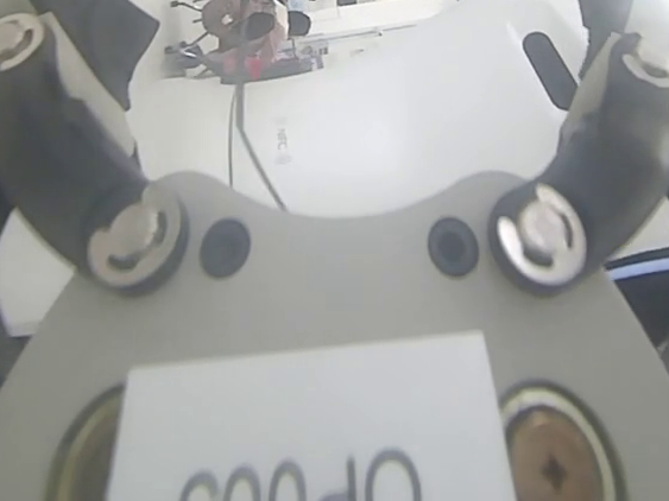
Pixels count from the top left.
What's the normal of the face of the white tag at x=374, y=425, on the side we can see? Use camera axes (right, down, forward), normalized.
[-0.13, -0.22, -0.97]
